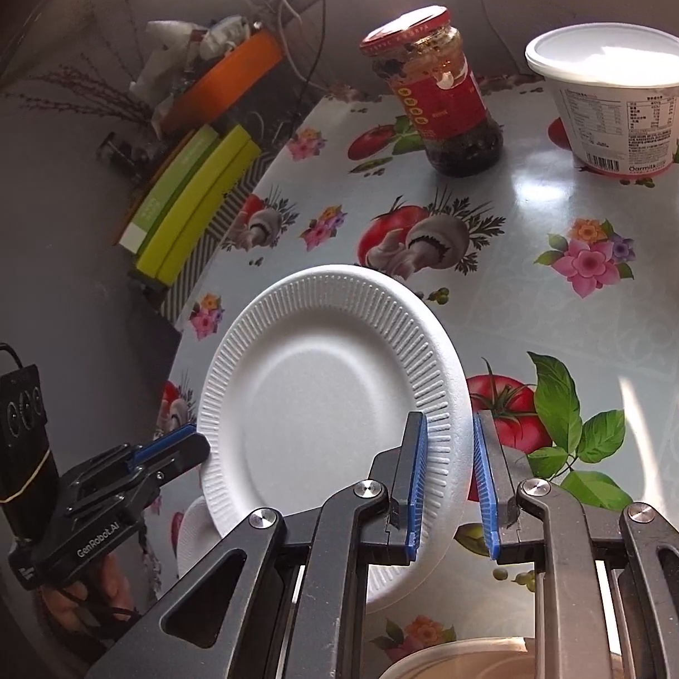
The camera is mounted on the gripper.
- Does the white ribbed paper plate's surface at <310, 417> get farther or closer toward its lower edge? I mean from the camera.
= closer
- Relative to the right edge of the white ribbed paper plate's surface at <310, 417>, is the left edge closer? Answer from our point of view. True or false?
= false
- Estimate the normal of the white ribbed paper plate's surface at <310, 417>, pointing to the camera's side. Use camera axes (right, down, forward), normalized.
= x=-0.60, y=-0.30, z=-0.74
